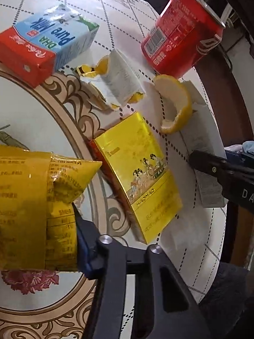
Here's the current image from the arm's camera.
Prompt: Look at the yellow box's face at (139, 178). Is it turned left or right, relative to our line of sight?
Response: right

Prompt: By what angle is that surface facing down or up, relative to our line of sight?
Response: up by 3°

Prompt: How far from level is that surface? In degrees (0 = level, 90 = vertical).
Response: 3°

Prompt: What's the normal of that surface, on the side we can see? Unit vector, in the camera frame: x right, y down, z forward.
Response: x=0.57, y=-0.08, z=-0.82

